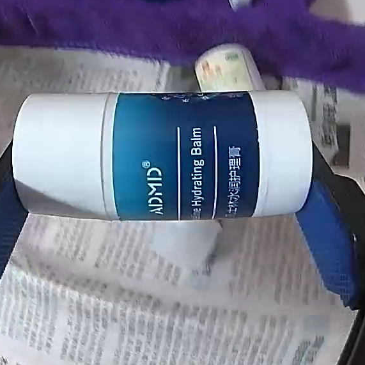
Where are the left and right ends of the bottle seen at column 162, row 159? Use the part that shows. column 13, row 155 and column 312, row 151
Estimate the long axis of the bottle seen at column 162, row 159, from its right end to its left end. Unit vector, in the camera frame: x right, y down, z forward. x=-1.00, y=0.02, z=-0.03
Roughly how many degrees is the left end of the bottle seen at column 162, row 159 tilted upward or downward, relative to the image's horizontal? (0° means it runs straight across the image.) downward by 1 degree
